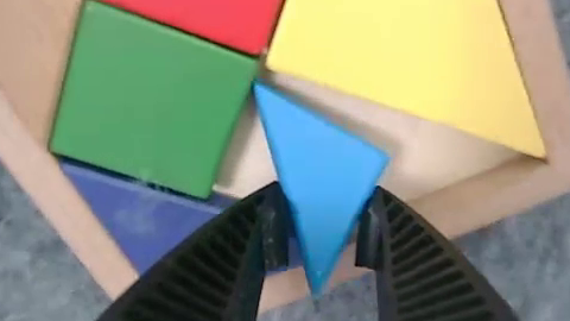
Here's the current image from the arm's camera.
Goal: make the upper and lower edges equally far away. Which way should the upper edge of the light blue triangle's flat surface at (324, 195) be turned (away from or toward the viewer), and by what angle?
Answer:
Turn it 18 degrees away from the viewer
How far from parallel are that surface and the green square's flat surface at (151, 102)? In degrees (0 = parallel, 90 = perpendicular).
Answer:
14 degrees
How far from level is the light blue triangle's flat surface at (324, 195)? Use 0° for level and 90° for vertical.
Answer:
13 degrees
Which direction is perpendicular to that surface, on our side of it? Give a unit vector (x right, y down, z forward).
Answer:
(-0.09, 0.24, -0.97)
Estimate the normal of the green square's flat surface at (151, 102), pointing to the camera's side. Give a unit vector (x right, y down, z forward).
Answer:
(-0.01, 0.45, -0.89)
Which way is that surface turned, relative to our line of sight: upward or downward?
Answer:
Downward
